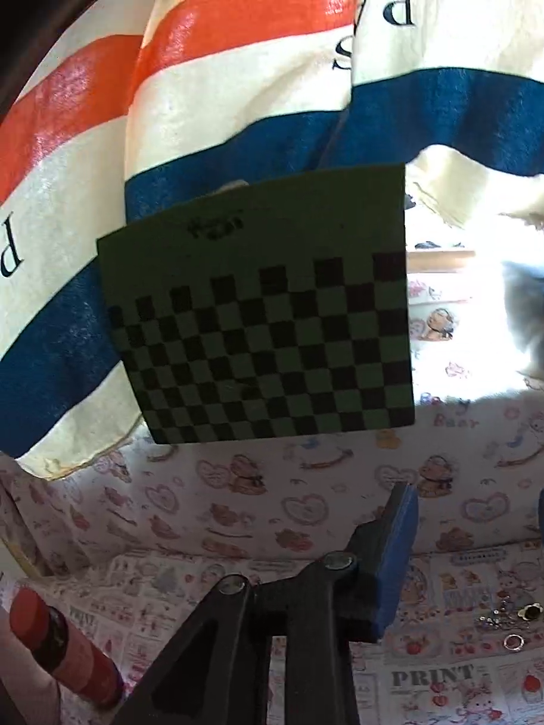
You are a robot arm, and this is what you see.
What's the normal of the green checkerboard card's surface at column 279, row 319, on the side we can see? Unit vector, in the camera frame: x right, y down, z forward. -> (-0.28, 0.44, -0.85)
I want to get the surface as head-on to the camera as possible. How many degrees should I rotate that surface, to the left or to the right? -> turn it to the right by 17 degrees
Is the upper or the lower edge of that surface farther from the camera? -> the lower edge
